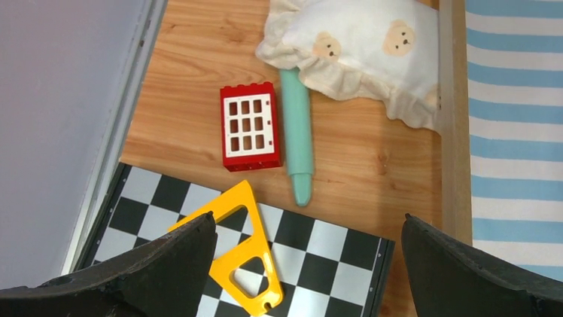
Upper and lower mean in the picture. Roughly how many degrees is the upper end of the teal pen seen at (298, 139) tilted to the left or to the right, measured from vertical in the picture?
4 degrees to the left
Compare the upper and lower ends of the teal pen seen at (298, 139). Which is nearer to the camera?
The lower end
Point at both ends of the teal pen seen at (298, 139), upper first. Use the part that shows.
(293, 68) and (302, 206)
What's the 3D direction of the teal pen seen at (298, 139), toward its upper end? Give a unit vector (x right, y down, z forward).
(-0.05, -0.97, 0.23)
